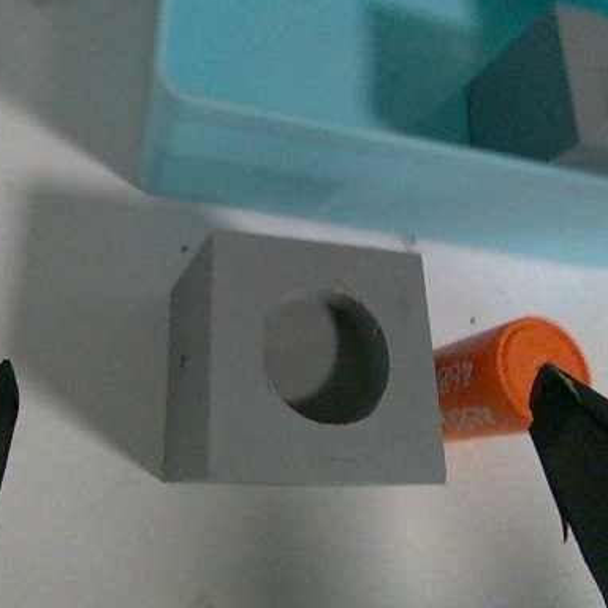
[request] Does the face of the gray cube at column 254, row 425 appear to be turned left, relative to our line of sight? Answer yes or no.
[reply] no
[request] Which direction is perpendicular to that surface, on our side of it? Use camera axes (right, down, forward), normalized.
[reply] [0.38, -0.30, -0.88]
